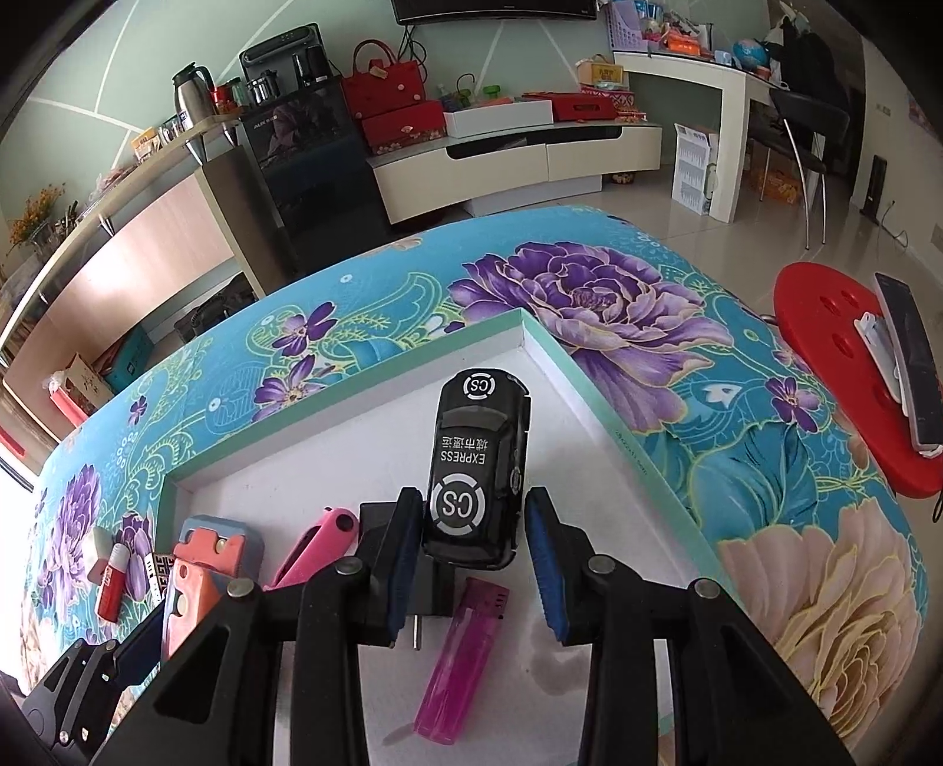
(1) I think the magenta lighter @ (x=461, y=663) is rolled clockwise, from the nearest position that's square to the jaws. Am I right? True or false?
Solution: True.
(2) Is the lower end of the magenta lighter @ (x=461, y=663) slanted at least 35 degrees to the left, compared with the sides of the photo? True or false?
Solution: False.
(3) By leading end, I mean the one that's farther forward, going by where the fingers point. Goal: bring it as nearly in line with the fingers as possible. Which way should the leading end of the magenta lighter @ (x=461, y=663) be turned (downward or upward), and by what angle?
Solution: Turn it 45 degrees downward.
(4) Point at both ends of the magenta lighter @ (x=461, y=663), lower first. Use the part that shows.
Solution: (x=427, y=740) and (x=491, y=583)
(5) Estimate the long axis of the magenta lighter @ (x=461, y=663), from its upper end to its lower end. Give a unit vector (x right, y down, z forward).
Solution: (-0.34, 0.78, -0.52)
